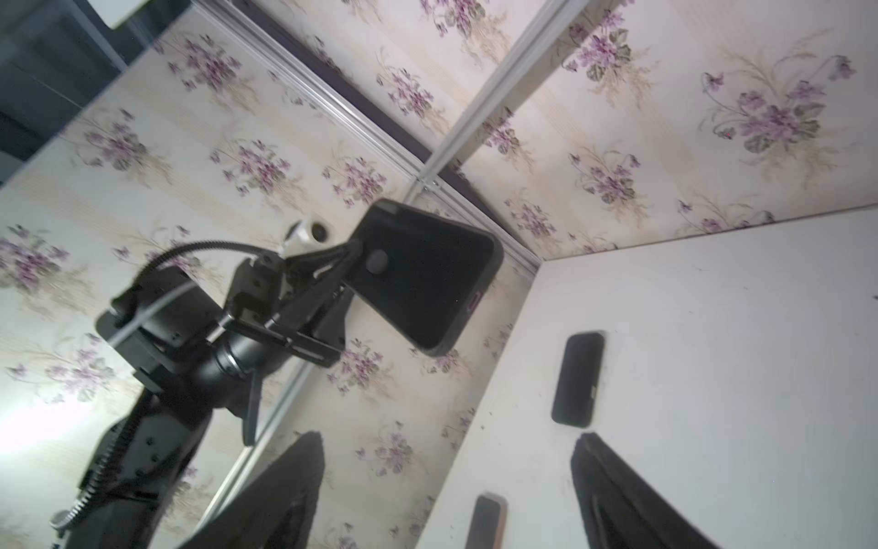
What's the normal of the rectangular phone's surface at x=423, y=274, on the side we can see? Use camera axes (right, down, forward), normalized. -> [-0.59, -0.44, -0.67]
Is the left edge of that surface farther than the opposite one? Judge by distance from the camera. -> yes
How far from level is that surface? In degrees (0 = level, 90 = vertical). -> 27°
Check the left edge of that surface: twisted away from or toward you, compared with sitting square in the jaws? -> away
